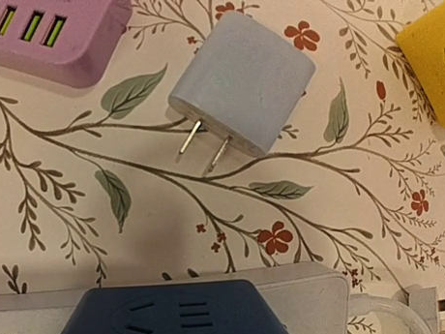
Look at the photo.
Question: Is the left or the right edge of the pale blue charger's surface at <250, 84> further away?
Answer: The right edge

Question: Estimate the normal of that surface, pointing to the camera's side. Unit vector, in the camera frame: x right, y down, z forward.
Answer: (0.19, -0.04, -0.98)

